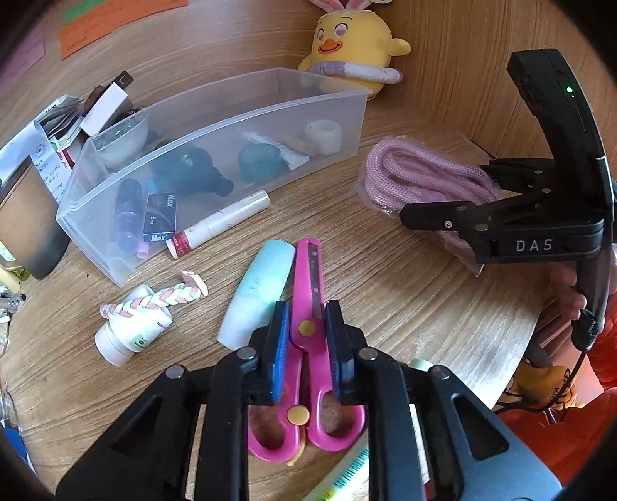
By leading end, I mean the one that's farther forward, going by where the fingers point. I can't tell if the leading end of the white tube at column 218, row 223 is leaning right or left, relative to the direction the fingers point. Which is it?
right
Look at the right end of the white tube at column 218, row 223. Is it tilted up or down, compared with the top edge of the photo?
up
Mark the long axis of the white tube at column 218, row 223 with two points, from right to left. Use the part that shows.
column 268, row 196 and column 169, row 252
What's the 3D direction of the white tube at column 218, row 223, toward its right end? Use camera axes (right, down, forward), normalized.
[0.77, -0.51, 0.38]
